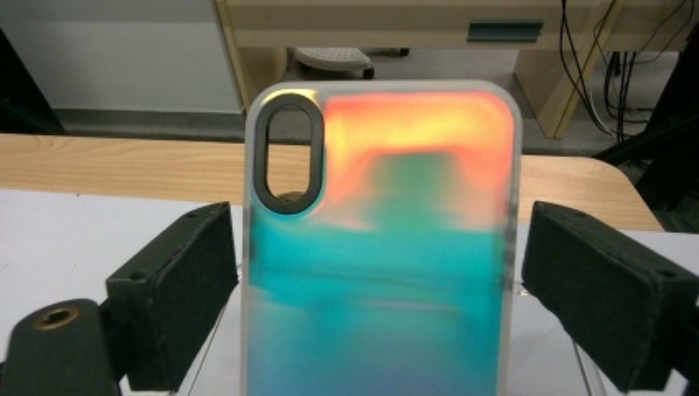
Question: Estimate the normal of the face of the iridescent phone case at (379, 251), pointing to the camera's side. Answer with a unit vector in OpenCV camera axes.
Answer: [-0.03, 0.17, -0.98]

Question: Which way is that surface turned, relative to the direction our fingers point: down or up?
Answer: Up

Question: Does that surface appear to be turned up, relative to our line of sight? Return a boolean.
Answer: False

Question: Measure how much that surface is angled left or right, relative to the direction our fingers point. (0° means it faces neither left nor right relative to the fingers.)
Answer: 2 deg left

